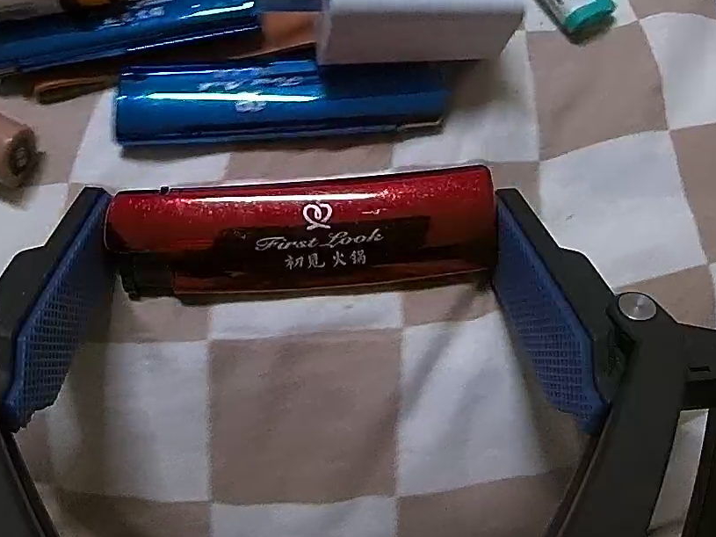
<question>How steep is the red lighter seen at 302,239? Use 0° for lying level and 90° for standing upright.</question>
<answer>0 deg</answer>
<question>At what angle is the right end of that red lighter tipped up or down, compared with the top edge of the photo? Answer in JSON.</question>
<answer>{"direction": "up", "degrees": 5}</answer>
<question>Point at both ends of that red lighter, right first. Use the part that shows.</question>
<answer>497,213 and 106,249</answer>
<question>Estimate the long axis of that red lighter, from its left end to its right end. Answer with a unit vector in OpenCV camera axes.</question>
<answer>x=0.99, y=-0.11, z=0.07</answer>
